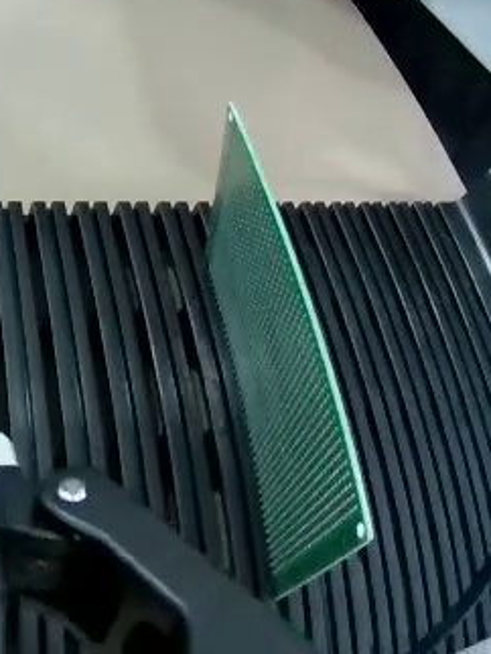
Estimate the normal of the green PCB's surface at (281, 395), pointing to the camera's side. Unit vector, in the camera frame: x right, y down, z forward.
[-0.95, 0.15, -0.27]
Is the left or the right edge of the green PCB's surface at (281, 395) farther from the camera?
The left edge.
